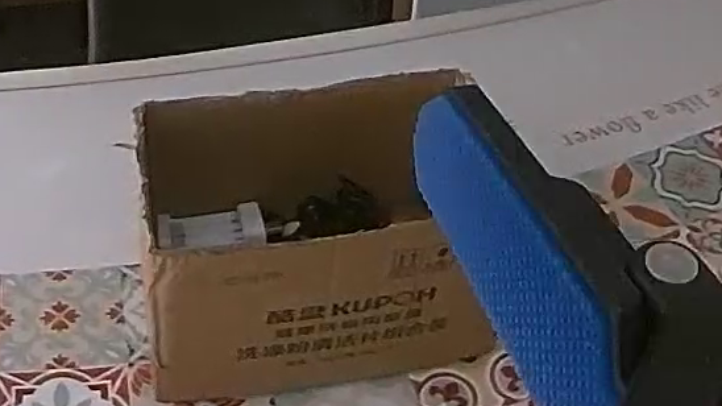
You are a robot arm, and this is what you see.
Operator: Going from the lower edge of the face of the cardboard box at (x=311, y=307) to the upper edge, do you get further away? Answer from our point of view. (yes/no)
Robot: No
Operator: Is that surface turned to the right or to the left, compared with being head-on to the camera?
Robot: Right
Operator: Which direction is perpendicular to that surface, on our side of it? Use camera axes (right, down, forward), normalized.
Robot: [0.25, 0.67, -0.70]
